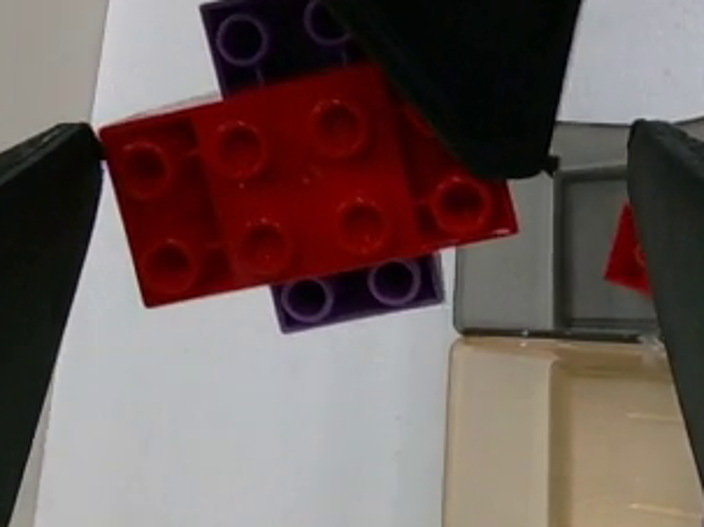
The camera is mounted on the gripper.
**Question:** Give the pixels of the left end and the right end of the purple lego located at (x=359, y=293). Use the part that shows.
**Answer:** (x=274, y=310) and (x=442, y=276)

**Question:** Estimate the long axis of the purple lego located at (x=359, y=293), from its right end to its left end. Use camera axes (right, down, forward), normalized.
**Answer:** x=-0.97, y=0.19, z=0.18

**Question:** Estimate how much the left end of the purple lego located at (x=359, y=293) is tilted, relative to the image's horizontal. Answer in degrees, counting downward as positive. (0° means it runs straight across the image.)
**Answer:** 11

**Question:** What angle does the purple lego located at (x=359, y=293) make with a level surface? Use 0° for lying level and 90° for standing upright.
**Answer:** 30°

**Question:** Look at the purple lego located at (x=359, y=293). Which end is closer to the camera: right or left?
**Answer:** right

